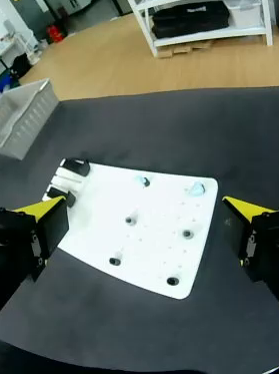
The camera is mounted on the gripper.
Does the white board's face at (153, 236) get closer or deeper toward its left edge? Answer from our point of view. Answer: deeper
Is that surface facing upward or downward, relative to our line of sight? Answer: up
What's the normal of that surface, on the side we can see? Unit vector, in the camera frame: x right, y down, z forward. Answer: (-0.40, -0.42, -0.82)
